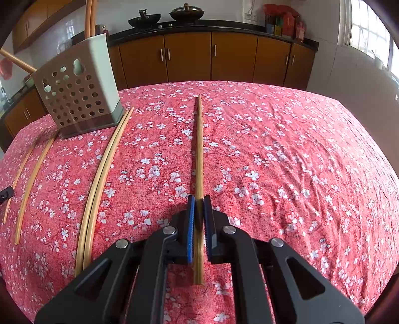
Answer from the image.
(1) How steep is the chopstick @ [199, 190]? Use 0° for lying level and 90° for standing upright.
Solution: 1°
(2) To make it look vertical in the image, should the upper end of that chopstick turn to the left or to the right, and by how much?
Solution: turn it to the left by 1°
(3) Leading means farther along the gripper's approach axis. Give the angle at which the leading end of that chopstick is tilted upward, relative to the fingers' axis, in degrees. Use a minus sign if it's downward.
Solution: 33
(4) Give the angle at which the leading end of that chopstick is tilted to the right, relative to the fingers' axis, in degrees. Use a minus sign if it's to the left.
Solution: 1
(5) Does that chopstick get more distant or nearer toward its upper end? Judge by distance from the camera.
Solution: more distant
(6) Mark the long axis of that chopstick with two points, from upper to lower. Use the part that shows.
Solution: [200, 94] and [198, 284]
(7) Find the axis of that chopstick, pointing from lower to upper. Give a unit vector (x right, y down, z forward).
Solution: x=0.01, y=-0.75, z=0.67
